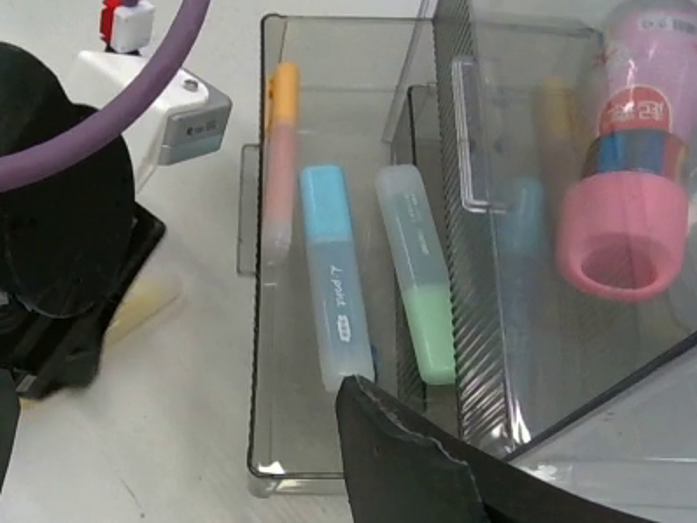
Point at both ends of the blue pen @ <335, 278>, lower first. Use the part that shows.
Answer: <349, 391> and <321, 165>
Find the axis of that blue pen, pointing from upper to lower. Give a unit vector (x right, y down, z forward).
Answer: x=0.12, y=0.91, z=-0.40
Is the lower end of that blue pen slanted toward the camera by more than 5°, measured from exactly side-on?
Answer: Yep.
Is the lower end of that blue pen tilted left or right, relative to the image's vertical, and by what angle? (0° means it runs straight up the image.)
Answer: 7° right.
